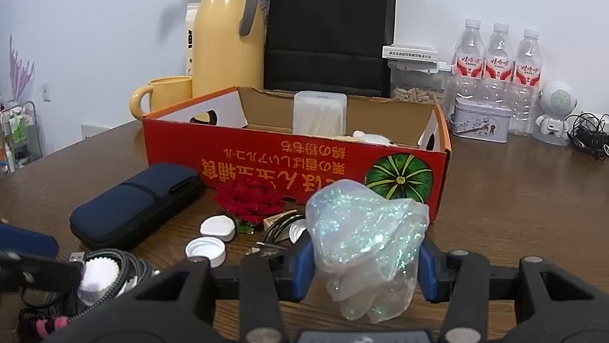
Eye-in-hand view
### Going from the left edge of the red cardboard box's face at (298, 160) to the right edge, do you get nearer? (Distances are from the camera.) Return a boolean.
true

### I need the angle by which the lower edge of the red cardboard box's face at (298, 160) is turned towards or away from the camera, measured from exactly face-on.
away by 23°

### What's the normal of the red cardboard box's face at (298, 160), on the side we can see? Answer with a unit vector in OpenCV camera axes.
[-0.32, 0.39, -0.86]

